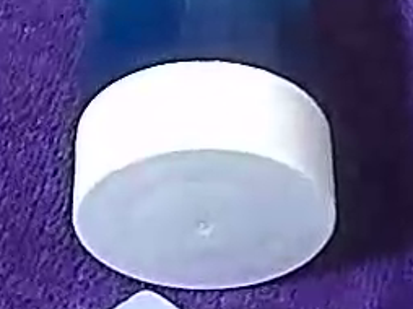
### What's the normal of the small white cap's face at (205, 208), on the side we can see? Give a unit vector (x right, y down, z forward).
[-0.01, 0.76, -0.65]

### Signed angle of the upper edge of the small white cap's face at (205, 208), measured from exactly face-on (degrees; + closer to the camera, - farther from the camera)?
53

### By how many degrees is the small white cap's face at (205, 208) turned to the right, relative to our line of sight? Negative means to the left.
-1

